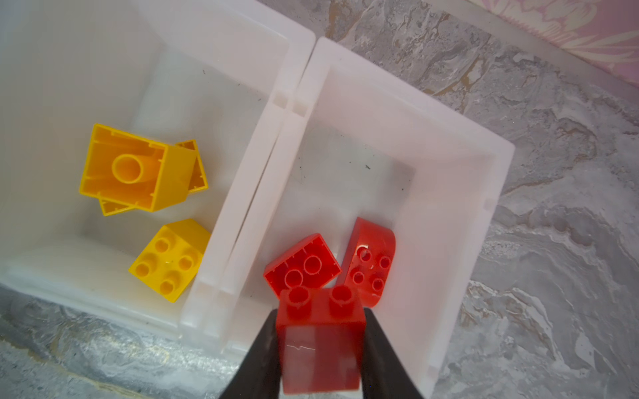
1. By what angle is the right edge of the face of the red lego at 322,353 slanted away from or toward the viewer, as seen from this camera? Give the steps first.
Normal (right, down, forward): (0.04, 0.26, -0.97)
Result: away from the viewer by 4°
